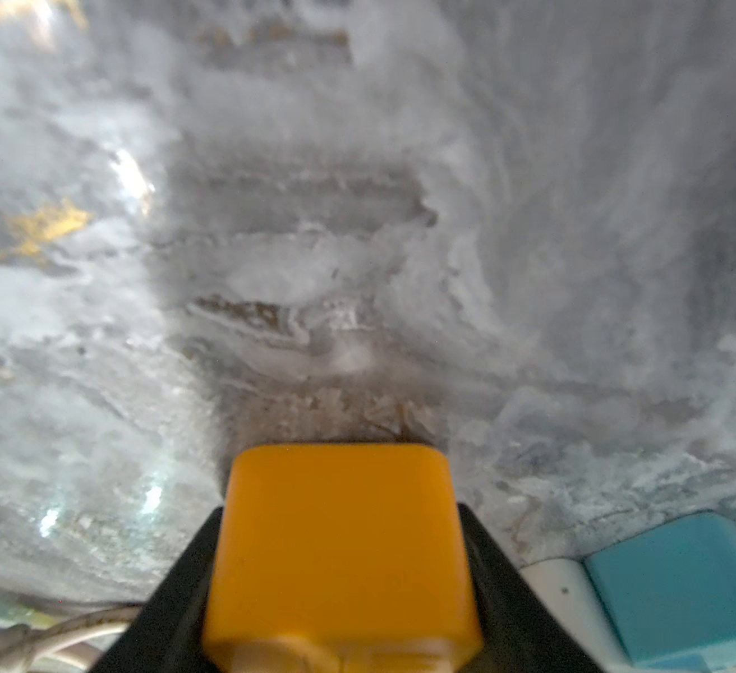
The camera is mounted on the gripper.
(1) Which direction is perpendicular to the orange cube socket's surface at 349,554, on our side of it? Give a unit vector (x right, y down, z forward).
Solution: [0.09, -0.53, -0.84]
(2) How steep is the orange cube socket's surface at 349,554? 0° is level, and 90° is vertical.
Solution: 75 degrees
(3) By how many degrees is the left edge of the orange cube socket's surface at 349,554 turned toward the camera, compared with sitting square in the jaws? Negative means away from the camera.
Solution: 2
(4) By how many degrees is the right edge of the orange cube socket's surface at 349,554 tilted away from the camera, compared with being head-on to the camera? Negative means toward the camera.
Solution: 3
